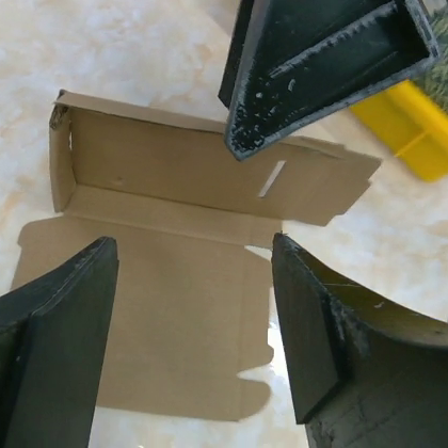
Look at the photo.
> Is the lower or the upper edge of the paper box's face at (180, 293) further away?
upper
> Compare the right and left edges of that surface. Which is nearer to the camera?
left
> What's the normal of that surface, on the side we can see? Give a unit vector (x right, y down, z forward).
[0.27, -0.34, -0.90]
